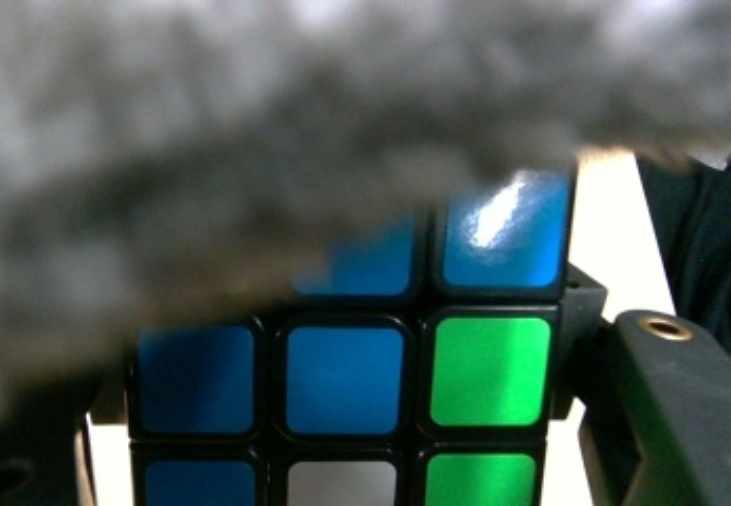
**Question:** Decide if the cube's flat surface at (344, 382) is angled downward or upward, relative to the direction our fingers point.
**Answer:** Upward

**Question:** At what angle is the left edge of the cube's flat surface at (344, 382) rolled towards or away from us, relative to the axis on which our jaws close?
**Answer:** 1 deg away from us

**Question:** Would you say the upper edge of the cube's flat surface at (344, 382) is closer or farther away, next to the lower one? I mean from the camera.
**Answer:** Closer

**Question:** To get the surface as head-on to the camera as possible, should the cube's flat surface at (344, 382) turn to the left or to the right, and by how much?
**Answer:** Turn it 7 deg to the left

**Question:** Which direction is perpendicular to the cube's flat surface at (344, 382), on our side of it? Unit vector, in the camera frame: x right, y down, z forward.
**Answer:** x=0.16, y=0.15, z=-0.97

